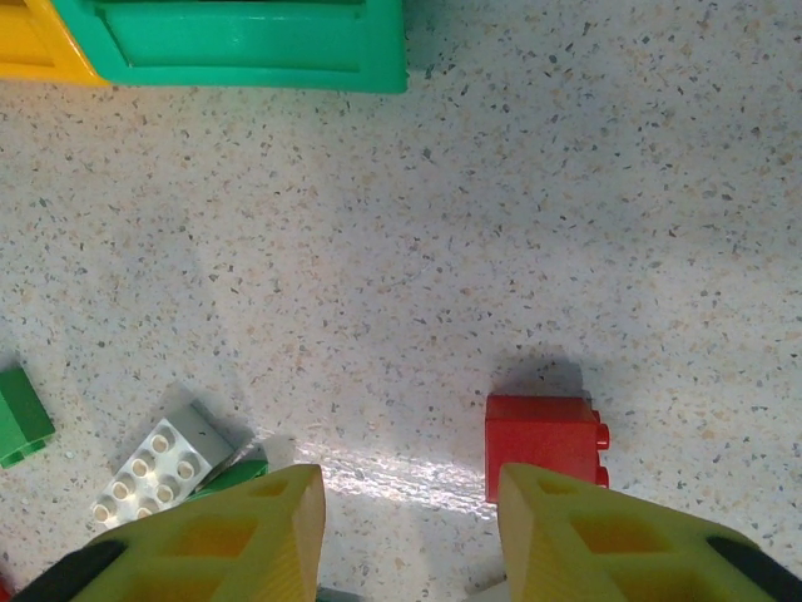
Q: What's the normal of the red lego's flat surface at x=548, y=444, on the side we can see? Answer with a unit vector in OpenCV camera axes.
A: x=-0.18, y=0.07, z=-0.98
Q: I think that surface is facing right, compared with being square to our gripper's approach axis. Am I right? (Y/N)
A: N
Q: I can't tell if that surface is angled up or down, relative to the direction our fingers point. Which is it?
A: Up
